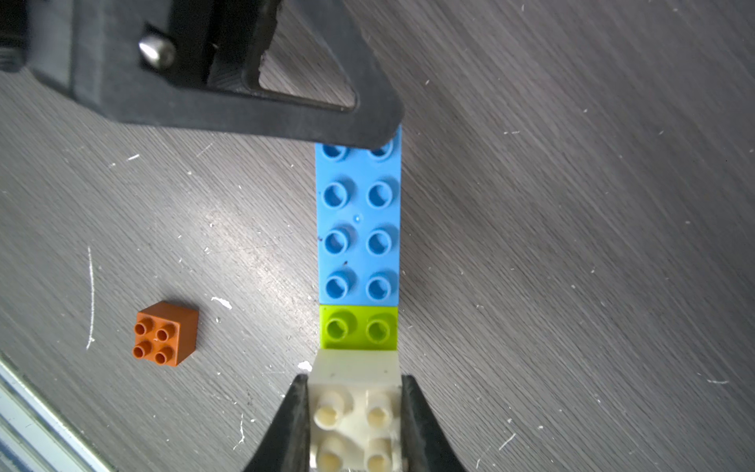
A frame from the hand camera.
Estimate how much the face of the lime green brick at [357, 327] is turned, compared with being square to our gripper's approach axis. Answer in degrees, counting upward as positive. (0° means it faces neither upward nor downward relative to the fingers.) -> 26
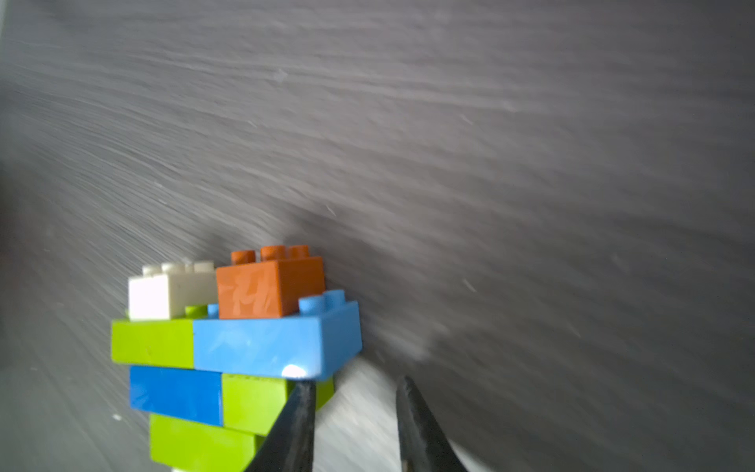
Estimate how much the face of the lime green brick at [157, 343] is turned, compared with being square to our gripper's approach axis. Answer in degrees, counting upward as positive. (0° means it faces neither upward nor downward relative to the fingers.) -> 27
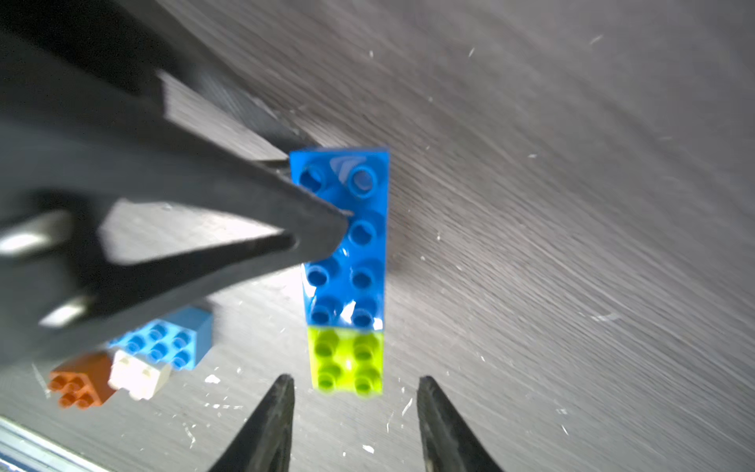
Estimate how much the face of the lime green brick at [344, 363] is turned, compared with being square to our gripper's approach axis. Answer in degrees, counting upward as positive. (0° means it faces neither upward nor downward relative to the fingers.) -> 10
